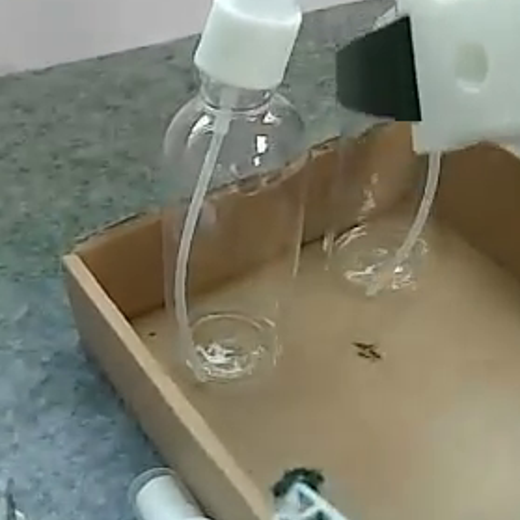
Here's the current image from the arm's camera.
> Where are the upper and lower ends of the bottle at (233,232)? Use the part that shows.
(242,71) and (224,381)
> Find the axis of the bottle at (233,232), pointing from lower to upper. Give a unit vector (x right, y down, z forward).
(0.05, -0.77, -0.64)
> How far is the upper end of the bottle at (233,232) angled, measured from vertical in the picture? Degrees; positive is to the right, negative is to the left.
3
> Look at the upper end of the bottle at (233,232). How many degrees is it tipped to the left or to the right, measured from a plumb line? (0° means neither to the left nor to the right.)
1° right
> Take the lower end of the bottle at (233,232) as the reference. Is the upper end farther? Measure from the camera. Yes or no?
No
